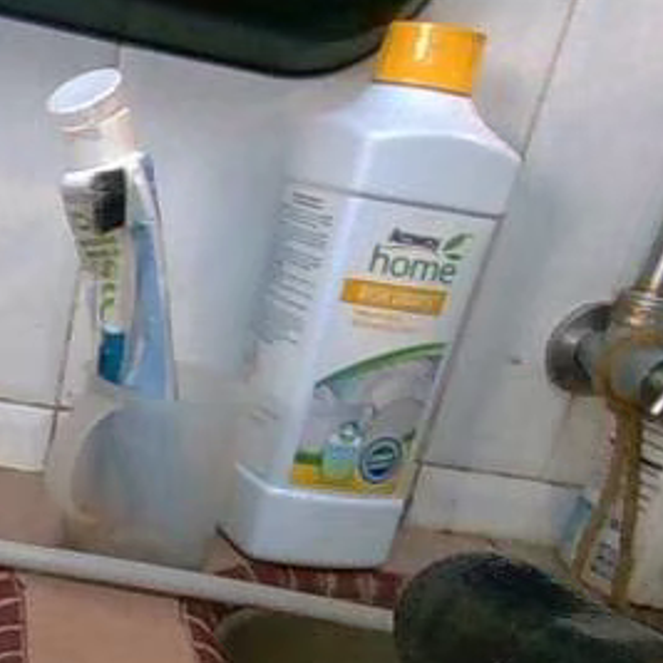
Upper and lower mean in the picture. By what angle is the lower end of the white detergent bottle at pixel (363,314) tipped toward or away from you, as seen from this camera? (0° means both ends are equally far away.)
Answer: 5° away from me
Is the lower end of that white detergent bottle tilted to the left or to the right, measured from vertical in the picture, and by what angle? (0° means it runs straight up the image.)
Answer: 16° to the left
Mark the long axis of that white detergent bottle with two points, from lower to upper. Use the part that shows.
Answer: (291,566) and (444,24)
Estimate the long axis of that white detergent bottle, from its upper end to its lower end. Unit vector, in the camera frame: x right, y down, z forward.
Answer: x=-0.23, y=0.97, z=0.10
